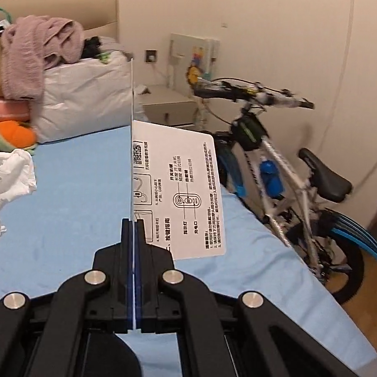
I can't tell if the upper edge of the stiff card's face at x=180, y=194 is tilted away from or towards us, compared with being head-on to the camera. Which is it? Away.
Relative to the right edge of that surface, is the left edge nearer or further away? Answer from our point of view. Nearer.
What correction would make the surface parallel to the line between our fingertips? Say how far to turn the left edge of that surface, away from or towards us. Turn it away from us by 22 degrees.
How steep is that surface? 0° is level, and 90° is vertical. 40 degrees.
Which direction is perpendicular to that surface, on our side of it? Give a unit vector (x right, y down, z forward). (0.56, -0.27, -0.78)
